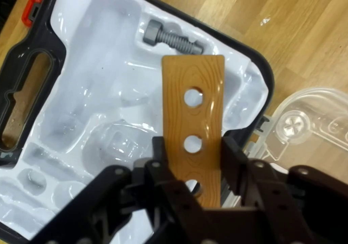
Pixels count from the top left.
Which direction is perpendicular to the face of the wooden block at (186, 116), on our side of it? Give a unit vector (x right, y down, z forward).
x=0.03, y=0.15, z=-0.99
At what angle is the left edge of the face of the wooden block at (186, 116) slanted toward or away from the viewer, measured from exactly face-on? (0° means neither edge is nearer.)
5° toward the viewer
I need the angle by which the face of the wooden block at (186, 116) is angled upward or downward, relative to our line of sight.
8° downward
